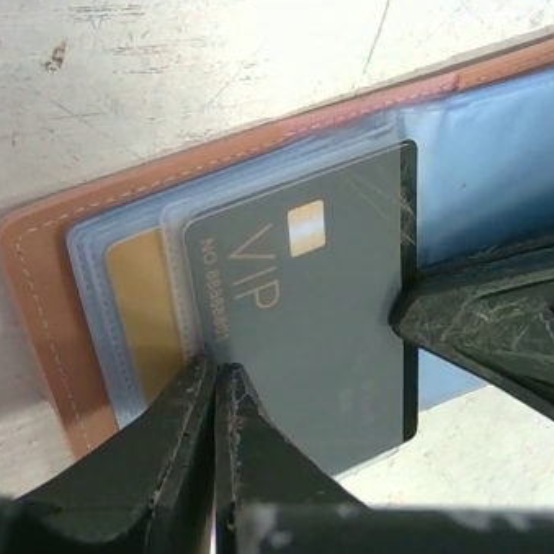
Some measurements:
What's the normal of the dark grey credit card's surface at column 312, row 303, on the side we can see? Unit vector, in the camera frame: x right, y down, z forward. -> x=0.49, y=0.43, z=-0.76
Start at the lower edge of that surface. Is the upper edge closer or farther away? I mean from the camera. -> Closer.
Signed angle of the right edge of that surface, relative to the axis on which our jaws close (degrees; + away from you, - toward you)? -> 27
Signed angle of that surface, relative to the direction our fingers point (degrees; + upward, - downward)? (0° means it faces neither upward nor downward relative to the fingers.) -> 21
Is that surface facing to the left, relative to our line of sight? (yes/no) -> No.
